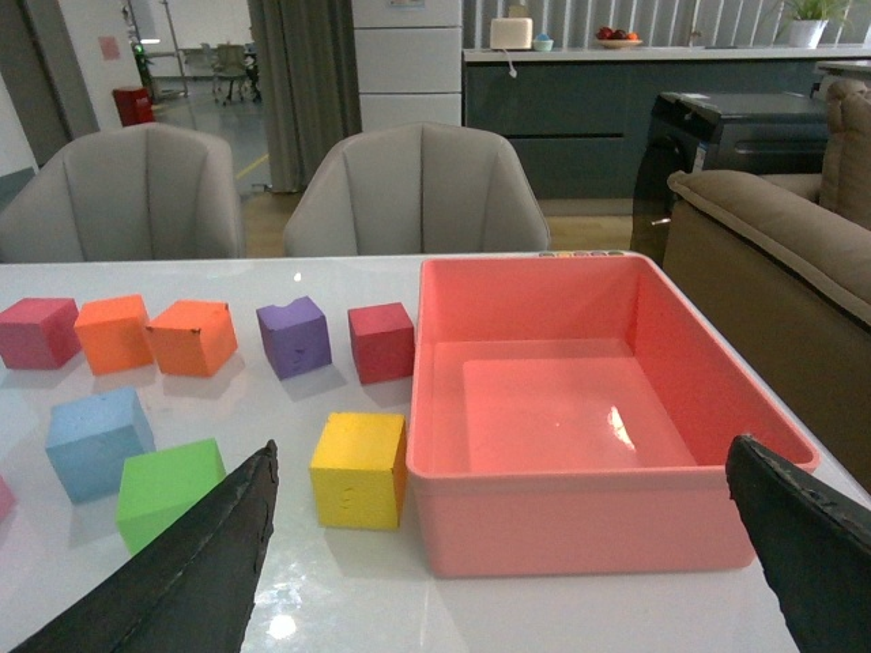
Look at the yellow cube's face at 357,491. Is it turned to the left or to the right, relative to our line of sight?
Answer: Left
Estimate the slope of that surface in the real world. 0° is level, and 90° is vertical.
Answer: 90°
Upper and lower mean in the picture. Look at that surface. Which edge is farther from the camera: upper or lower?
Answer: The lower edge
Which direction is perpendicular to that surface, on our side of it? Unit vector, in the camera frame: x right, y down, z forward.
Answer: [-0.13, 0.51, -0.85]
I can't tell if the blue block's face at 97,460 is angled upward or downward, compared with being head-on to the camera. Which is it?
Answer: Down
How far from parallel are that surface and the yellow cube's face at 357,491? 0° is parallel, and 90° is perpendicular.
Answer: 34°
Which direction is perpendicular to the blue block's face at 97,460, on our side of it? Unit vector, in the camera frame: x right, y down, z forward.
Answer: [0.45, 0.45, -0.77]
